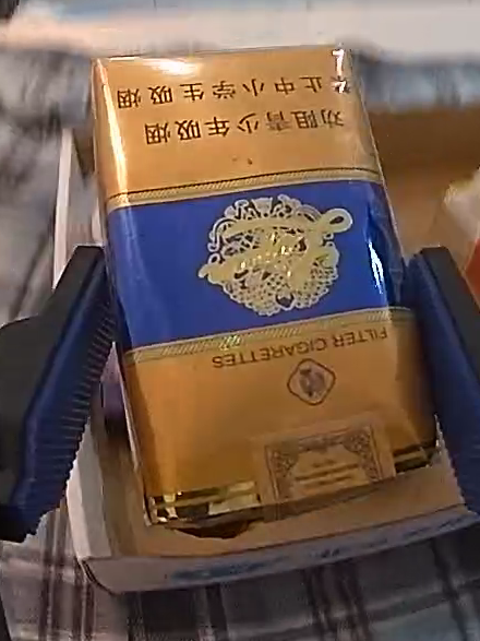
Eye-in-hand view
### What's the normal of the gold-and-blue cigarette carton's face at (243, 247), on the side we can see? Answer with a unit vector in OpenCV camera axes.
[0.06, -0.22, -0.97]

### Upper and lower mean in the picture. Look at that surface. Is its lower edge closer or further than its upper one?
Closer.

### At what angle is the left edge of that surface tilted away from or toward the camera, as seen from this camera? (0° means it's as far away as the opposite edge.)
4 deg toward.

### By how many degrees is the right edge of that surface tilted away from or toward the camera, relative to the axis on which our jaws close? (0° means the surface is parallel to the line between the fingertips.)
5 deg away.

